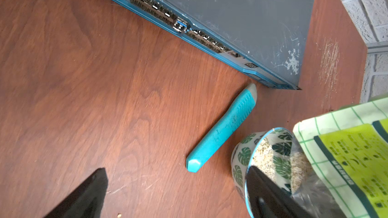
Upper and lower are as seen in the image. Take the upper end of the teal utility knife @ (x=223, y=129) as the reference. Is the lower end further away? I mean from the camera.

No.

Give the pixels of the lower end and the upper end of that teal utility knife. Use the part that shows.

(x=187, y=169) and (x=259, y=88)

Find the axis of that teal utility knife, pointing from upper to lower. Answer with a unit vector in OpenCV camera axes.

[-0.70, 0.64, -0.32]

